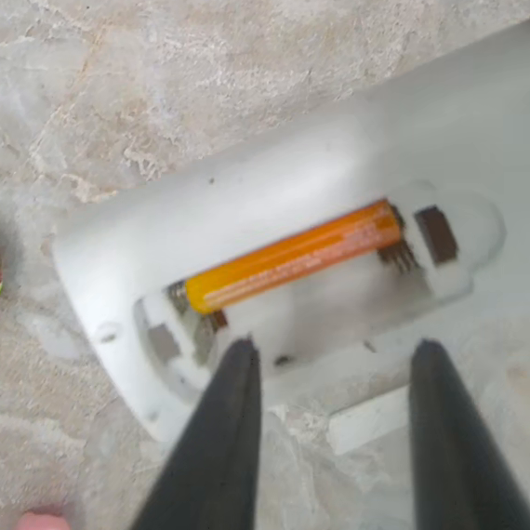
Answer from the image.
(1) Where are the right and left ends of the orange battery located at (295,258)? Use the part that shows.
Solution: (397,217) and (187,301)
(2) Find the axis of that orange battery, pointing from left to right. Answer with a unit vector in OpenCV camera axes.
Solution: x=0.89, y=-0.30, z=-0.36
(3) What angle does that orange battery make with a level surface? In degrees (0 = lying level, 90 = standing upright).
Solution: 28°.
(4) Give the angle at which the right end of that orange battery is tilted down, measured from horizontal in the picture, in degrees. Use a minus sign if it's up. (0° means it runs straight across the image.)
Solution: -22
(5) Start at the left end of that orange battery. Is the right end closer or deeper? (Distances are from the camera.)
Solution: Closer.
